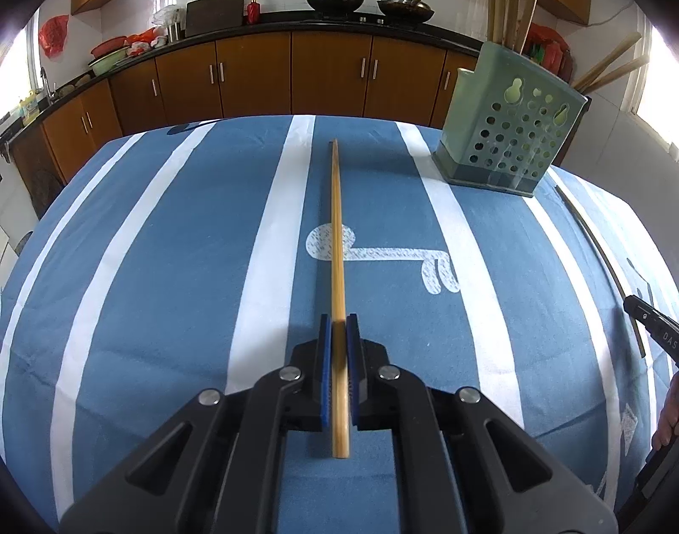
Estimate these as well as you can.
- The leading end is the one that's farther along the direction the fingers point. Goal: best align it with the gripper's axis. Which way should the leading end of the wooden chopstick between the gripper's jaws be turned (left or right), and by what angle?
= Turn it 1° right.
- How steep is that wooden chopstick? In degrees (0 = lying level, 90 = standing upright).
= 3°.
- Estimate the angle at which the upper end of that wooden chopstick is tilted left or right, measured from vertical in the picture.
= 1° left.
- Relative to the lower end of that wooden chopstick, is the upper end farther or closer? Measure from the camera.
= Farther.
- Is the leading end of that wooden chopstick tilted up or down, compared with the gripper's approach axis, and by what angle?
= 34° up.
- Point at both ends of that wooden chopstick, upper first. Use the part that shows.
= (334, 139) and (341, 458)
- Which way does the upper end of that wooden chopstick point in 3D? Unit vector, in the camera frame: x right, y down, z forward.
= (-0.02, -0.78, 0.63)
